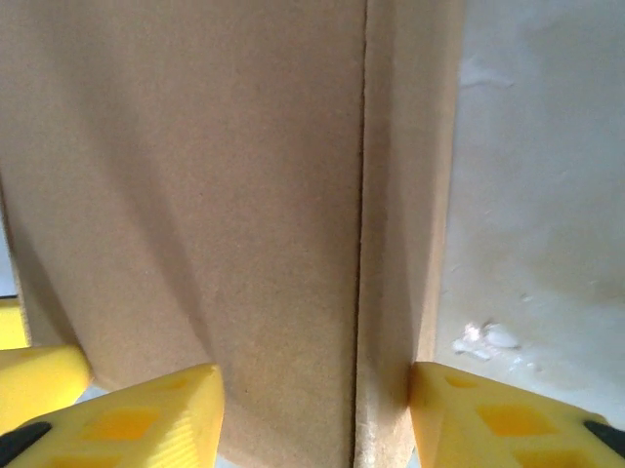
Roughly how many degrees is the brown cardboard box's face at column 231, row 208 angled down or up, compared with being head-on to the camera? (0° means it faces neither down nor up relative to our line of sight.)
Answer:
6 deg down
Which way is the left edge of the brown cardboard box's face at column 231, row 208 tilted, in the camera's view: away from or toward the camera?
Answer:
away
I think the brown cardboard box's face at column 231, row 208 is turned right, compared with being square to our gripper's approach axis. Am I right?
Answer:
no
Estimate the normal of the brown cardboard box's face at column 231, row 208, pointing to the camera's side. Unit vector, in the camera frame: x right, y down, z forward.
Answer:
[-0.46, 0.14, -0.88]
